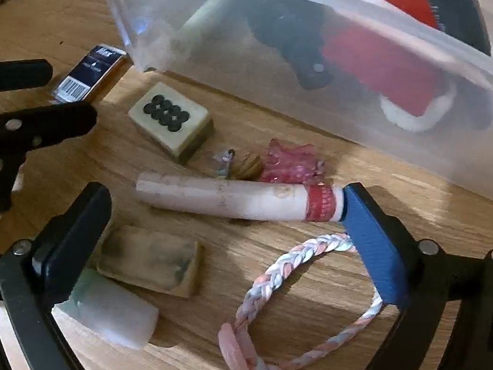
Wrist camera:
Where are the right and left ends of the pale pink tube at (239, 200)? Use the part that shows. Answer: (344, 204) and (134, 188)
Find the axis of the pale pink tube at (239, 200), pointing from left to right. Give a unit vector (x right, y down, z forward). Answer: (1.00, 0.08, -0.03)
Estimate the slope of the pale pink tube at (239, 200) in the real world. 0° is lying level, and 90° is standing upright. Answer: 1°
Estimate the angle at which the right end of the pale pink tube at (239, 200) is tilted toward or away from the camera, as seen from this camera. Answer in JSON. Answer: {"direction": "toward", "degrees": 3}
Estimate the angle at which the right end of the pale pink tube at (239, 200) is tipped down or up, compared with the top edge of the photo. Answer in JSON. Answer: {"direction": "down", "degrees": 5}
